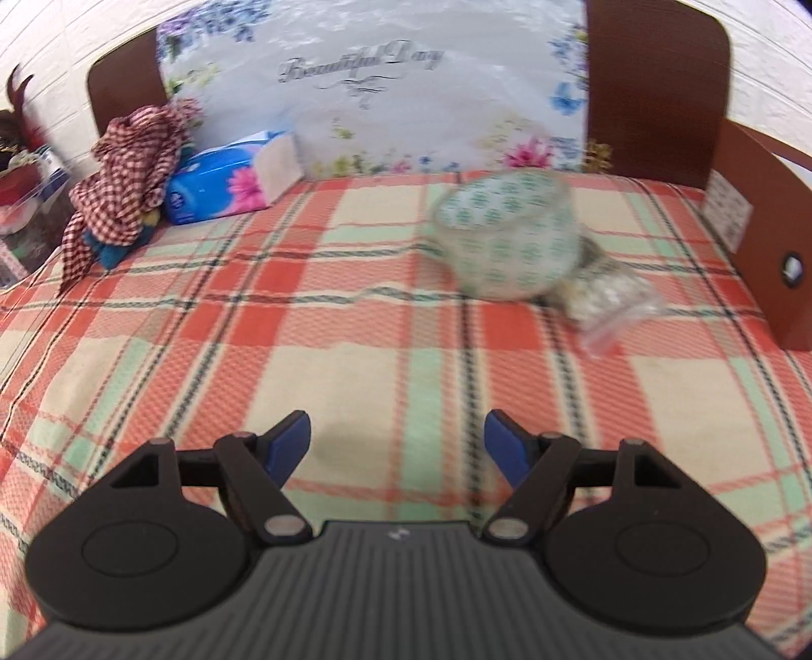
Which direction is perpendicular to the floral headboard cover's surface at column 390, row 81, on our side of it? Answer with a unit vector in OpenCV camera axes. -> [-0.08, 0.67, -0.74]
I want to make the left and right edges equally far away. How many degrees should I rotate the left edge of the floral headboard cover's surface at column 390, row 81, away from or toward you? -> Turn it 6 degrees toward me
